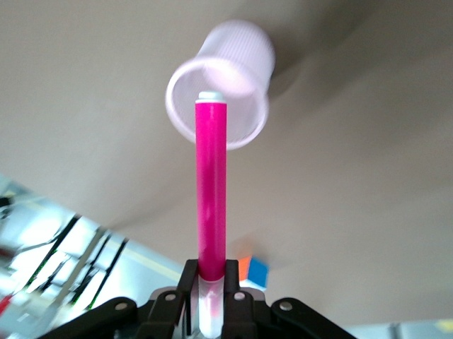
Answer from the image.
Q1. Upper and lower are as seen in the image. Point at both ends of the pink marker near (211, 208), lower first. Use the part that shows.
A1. (211, 338) and (211, 92)

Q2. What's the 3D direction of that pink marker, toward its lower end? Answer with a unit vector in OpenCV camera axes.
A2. (-0.02, 0.97, 0.26)

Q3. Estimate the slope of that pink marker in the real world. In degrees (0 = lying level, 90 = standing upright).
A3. 32 degrees

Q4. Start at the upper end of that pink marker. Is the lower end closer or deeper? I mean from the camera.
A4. deeper

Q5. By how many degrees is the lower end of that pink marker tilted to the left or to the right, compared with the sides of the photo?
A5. 0 degrees

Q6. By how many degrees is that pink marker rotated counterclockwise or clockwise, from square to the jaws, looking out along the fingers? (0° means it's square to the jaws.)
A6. 2 degrees CW

